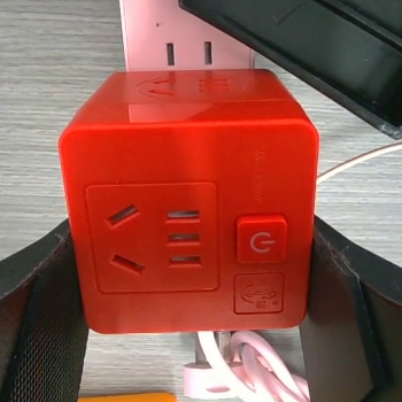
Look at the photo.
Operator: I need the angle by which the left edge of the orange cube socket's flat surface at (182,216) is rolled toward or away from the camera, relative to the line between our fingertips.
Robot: 1° toward the camera
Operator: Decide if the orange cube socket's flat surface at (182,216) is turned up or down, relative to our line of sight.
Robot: Down
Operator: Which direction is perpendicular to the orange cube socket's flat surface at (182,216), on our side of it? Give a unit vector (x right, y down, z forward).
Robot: (0.01, 0.44, -0.90)
